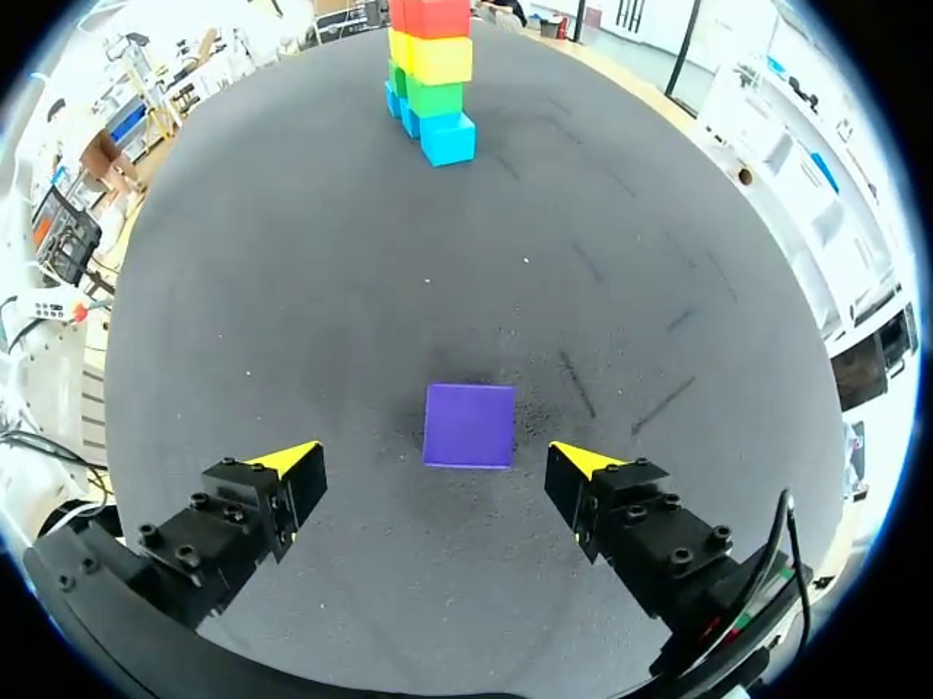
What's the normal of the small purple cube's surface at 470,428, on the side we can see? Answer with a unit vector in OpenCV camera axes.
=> [0.02, -0.31, -0.95]
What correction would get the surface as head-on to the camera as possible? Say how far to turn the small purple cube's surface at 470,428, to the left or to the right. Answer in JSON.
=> {"turn": "left", "degrees": 2}
